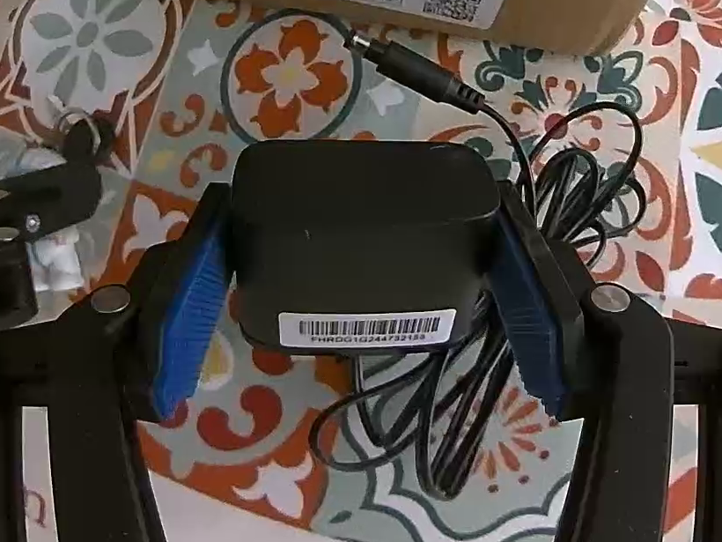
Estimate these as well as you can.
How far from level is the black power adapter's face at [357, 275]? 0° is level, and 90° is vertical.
35°
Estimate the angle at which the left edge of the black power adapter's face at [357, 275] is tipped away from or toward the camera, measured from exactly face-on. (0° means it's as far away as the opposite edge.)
0°
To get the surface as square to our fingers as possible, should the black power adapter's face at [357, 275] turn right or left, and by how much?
0°
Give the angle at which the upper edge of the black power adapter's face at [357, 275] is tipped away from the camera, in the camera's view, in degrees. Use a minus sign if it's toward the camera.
-33
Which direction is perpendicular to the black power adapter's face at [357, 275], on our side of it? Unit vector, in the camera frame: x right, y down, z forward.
x=0.01, y=0.54, z=-0.84
